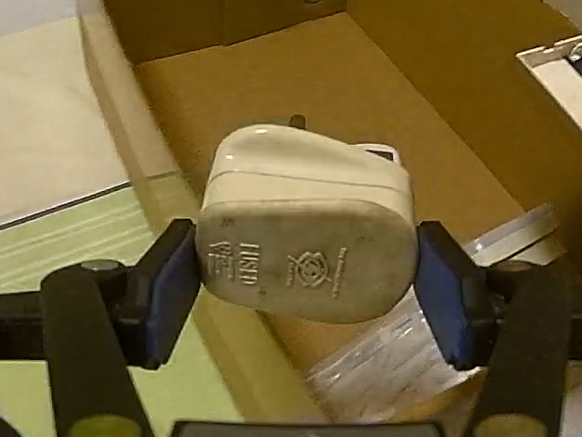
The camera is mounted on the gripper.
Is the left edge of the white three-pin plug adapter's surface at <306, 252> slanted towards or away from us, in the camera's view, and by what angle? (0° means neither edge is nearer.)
Away from us by 3°
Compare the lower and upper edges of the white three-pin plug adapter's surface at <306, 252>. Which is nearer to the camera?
The upper edge
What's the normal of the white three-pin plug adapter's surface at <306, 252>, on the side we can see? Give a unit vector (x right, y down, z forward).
(-0.07, 0.37, -0.93)
